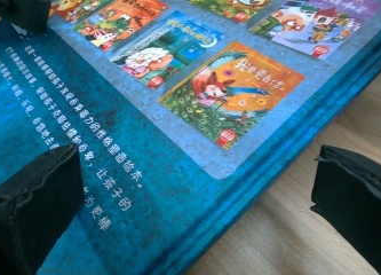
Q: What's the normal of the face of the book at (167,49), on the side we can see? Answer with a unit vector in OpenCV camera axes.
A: (-0.12, -0.51, -0.85)
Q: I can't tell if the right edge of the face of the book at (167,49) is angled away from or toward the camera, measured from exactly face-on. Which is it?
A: toward the camera
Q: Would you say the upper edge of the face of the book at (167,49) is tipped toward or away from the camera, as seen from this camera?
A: away from the camera
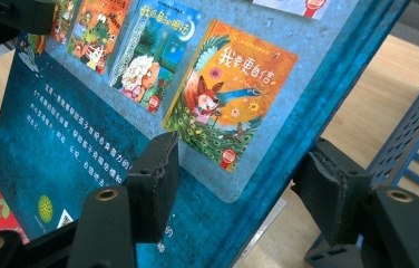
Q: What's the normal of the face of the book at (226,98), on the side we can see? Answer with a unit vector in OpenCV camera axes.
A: (-0.50, 0.00, -0.87)
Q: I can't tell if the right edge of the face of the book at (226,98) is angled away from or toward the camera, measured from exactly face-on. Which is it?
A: toward the camera
